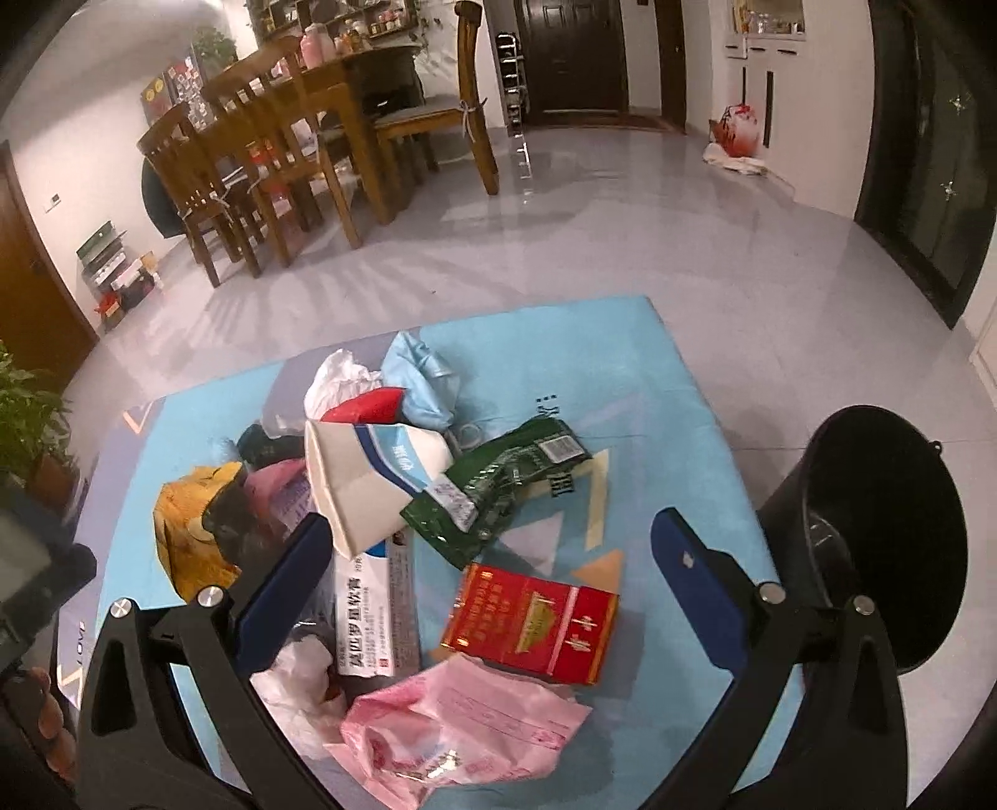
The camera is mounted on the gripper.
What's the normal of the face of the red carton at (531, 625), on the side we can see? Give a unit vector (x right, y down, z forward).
(-0.06, -0.67, -0.74)

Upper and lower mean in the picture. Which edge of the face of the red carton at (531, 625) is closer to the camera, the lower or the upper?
lower

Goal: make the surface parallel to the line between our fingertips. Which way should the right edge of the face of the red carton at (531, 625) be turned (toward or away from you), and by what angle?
turn it 4° away from me

